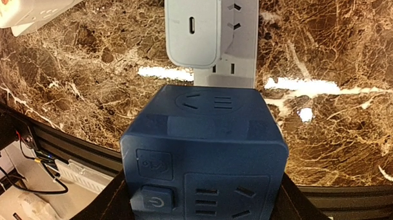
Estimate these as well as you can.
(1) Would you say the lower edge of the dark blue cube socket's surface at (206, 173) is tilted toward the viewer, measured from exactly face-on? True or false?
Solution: False
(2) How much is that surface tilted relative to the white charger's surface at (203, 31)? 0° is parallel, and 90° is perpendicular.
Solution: 15 degrees
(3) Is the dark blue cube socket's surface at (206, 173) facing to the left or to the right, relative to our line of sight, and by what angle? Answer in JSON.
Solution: {"direction": "left", "degrees": 4}
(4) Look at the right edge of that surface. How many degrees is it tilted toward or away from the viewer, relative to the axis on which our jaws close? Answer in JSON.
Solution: {"direction": "toward", "degrees": 4}
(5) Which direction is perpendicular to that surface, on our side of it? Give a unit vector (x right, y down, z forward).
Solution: x=-0.09, y=0.37, z=-0.93
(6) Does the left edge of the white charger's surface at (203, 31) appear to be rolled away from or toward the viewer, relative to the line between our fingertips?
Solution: Away
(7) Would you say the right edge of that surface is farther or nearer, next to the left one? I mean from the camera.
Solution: Nearer
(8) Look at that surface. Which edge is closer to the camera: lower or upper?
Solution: The upper edge
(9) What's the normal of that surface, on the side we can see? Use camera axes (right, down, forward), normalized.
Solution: x=-0.30, y=0.49, z=-0.82
